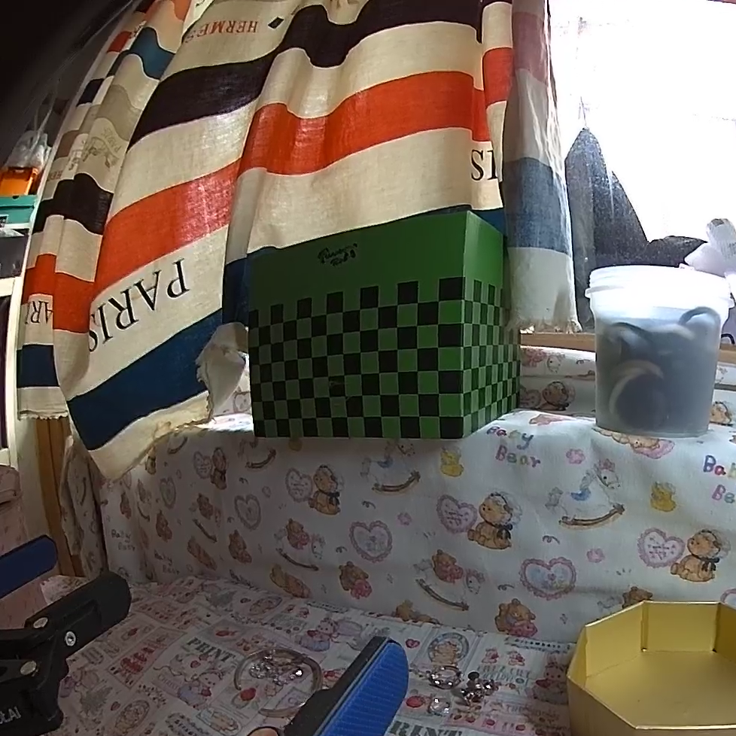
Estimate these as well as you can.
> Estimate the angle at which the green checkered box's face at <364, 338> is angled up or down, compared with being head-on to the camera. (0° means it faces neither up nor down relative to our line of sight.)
down by 1°
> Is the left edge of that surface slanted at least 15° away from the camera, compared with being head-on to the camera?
yes
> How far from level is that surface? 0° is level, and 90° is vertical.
87°
